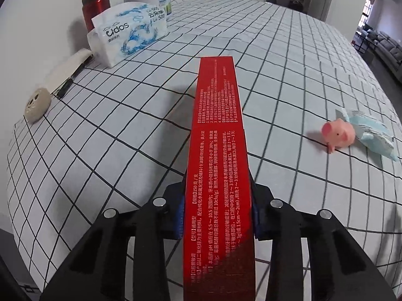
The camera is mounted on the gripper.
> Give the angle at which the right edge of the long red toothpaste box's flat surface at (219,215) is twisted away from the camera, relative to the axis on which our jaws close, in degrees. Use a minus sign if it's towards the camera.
-2
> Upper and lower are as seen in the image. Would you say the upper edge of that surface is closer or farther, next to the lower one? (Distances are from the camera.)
farther
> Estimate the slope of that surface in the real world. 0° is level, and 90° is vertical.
7 deg
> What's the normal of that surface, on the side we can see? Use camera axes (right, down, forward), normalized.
x=-0.11, y=-0.57, z=-0.82
